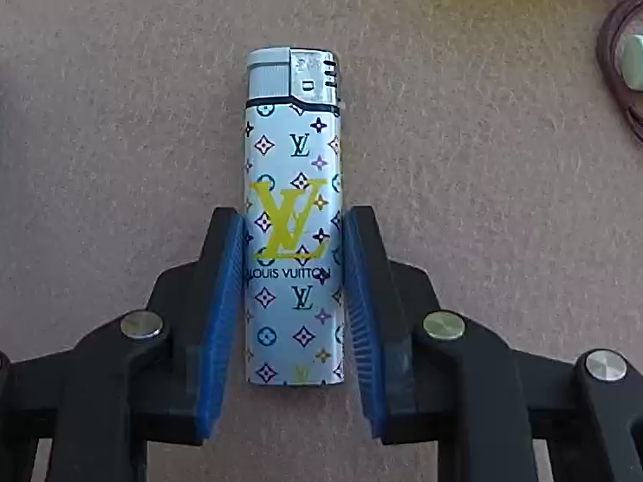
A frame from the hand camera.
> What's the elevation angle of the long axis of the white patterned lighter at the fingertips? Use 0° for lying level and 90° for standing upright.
1 degree
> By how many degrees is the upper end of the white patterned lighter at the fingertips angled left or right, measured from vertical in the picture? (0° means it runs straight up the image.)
1 degree left
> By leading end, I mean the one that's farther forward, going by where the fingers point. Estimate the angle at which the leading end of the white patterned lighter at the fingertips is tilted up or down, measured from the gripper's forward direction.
55 degrees up
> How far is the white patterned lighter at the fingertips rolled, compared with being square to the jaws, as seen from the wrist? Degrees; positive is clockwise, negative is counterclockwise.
-1
